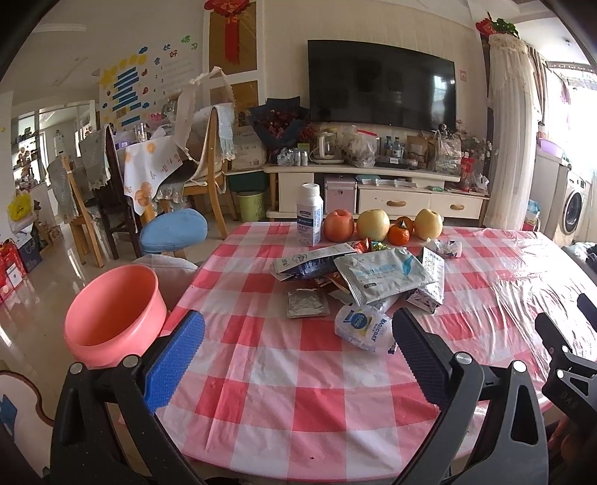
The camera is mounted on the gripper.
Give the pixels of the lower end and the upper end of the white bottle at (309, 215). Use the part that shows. (309, 246) and (309, 183)
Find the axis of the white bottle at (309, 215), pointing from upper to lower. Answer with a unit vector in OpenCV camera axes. [0.01, 0.91, 0.42]
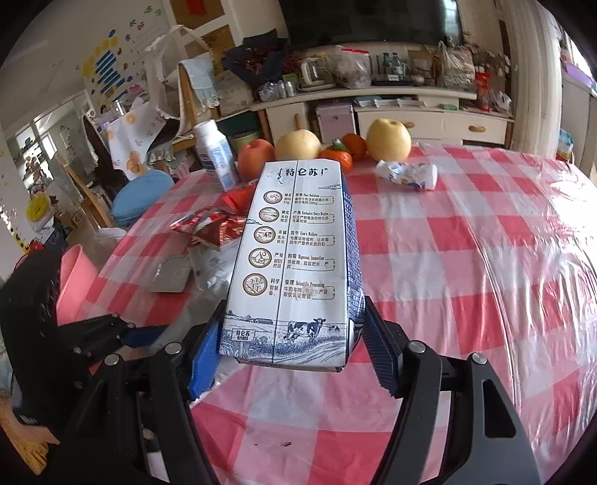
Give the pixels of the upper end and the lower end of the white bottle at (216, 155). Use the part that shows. (200, 122) and (232, 188)
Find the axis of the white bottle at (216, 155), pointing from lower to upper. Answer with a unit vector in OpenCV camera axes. [-0.27, -0.71, -0.65]
